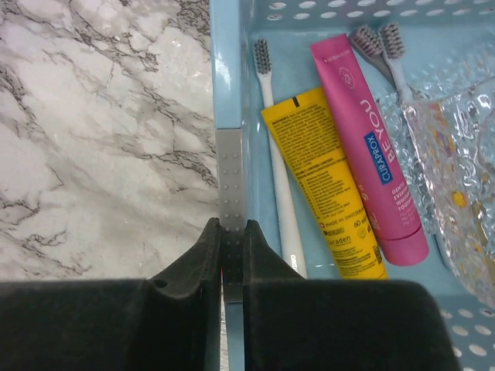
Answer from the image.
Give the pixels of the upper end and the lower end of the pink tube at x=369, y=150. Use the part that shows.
x=326, y=37 and x=412, y=264
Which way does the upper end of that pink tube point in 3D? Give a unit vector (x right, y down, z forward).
x=-0.41, y=-0.90, z=-0.14
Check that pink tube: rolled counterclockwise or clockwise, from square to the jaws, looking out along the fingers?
counterclockwise
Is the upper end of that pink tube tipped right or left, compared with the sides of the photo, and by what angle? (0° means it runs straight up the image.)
left by 21°
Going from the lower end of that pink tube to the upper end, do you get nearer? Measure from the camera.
yep
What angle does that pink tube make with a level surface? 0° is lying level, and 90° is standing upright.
4°
